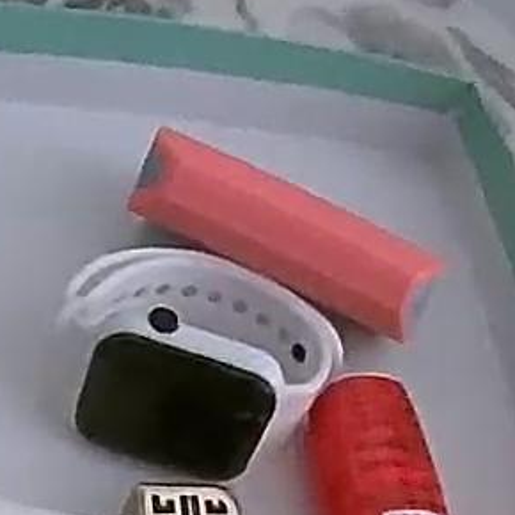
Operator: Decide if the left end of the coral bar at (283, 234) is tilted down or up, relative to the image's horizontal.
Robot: Up
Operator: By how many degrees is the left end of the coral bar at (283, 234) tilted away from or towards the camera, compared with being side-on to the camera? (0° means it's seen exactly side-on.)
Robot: 1 degree towards
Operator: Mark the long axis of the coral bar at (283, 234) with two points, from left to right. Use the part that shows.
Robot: (140, 165) and (423, 309)
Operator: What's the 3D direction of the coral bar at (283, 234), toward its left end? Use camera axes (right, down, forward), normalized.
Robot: x=-0.90, y=-0.44, z=0.00
